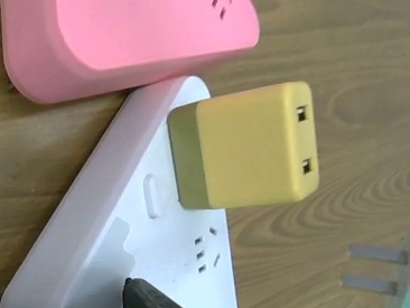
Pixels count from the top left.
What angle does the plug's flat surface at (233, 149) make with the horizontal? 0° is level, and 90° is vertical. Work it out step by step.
Normal (right, down, forward): x=-0.41, y=0.11, z=-0.90
Up: x=0.77, y=-0.08, z=-0.63
Result: 76°
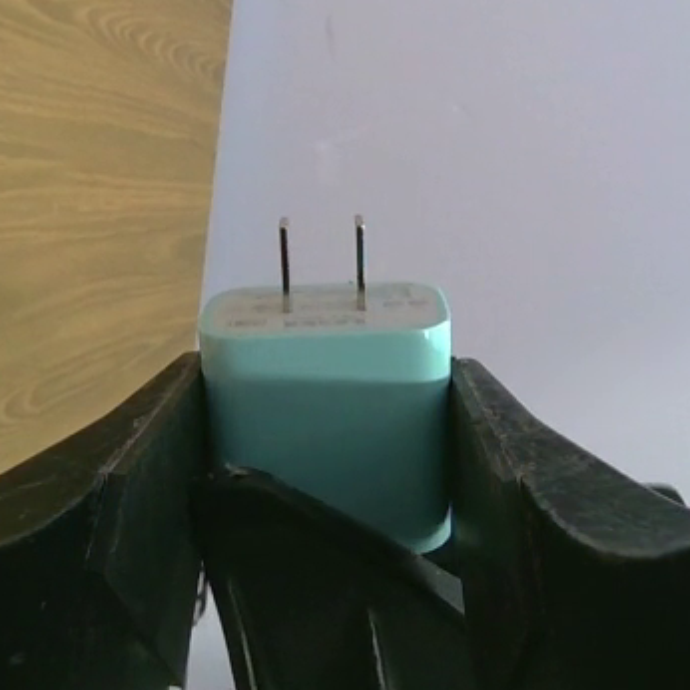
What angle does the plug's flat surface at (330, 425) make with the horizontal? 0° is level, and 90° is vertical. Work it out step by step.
Normal (right, down, forward): x=-0.01, y=0.37, z=-0.93
Up: x=0.97, y=0.16, z=-0.16
Result: 78°
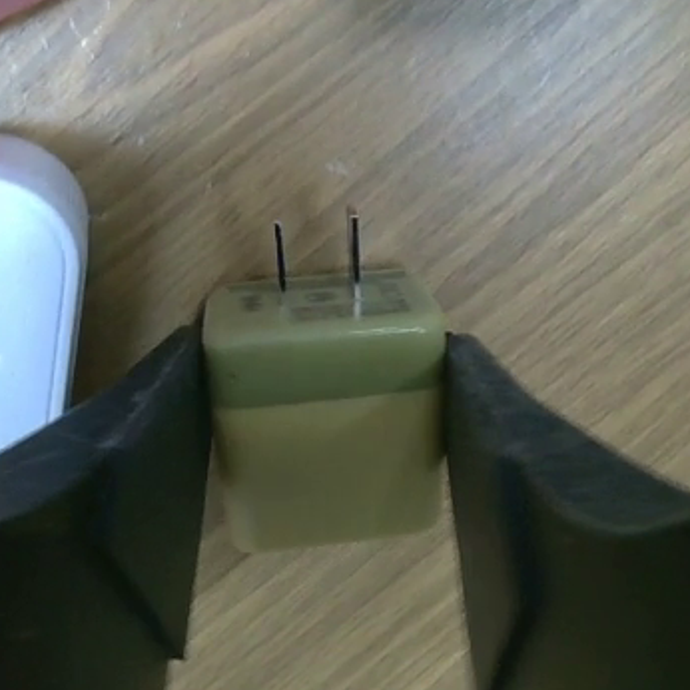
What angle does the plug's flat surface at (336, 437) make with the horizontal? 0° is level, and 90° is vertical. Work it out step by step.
Normal (right, down, forward): x=0.08, y=0.47, z=-0.88
Up: x=0.14, y=0.38, z=-0.91
Result: 6°
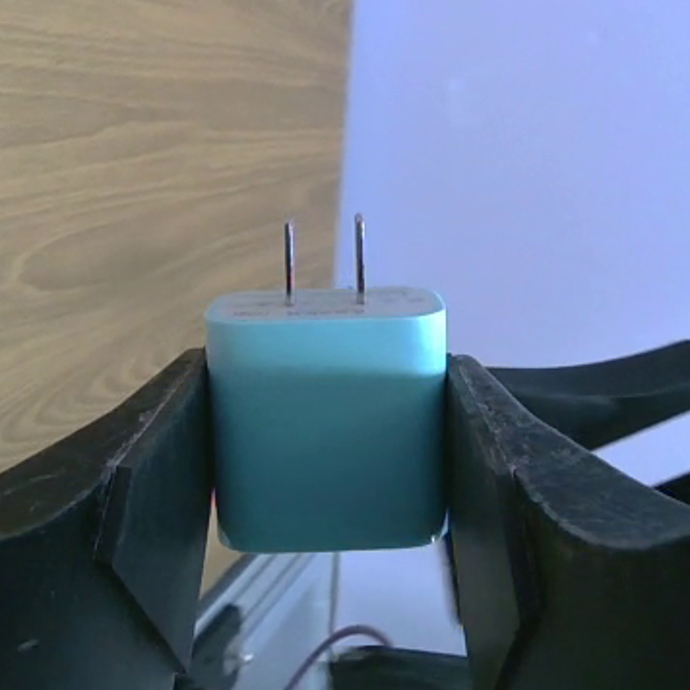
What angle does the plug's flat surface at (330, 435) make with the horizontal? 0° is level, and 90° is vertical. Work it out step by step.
Normal (right, down, forward): x=0.01, y=0.23, z=-0.97
Up: x=0.93, y=0.17, z=-0.33
Result: 68°
